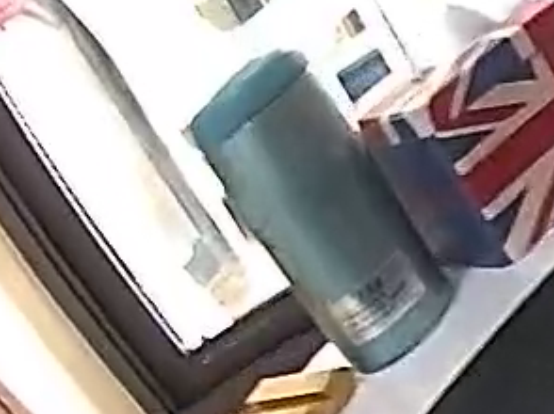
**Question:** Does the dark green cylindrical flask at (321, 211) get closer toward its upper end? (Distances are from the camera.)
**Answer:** Yes

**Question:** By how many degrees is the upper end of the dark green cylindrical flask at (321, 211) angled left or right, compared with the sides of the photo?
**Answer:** Left by 32°

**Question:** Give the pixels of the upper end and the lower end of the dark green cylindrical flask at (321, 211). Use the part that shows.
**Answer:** (237, 71) and (412, 349)

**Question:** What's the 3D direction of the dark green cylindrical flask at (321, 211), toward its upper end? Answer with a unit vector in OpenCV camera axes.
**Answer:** x=-0.58, y=-0.79, z=-0.18

